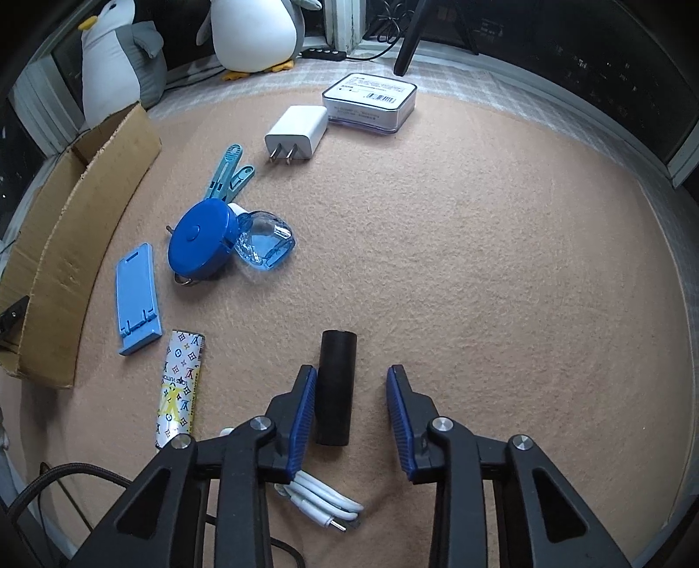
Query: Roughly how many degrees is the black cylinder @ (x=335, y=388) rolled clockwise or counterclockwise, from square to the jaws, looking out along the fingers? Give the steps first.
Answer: Ends: upper (x=341, y=330); lower (x=329, y=445)
Axis, lower to upper (right, down, forward): x=0.10, y=-0.94, z=0.32
Fingers: x=0.00, y=-0.19, z=0.98
Result: Clockwise by 6°
